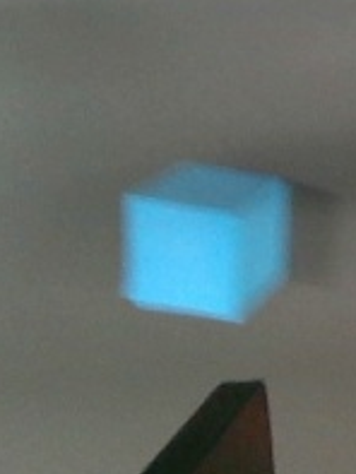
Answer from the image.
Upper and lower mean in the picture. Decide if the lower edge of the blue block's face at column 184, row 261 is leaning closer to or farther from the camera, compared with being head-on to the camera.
Farther from the camera.
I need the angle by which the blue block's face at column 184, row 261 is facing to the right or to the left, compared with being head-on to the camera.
To the left by 32 deg.
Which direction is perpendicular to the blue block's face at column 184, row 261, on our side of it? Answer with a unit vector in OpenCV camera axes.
x=-0.52, y=0.26, z=-0.81
